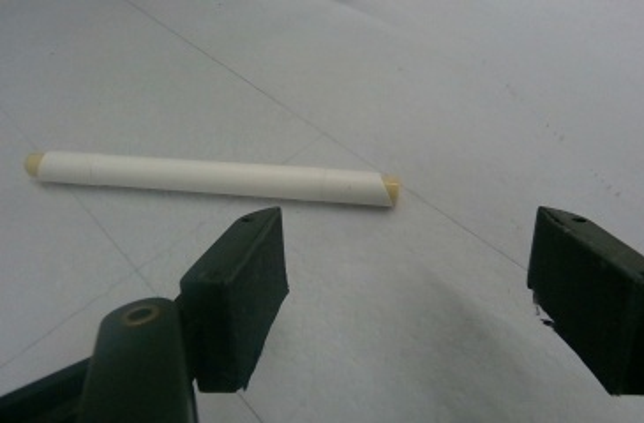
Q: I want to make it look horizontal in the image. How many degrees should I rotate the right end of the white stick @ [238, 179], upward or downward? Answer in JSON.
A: {"turn": "up", "degrees": 4}
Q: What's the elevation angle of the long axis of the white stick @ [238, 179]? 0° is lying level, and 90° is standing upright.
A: 0 degrees
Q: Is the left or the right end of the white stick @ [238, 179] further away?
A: The left end
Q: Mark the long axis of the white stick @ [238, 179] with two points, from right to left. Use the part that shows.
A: [398, 190] and [25, 163]
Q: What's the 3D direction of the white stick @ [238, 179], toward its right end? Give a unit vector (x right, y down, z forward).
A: (0.98, 0.08, -0.16)
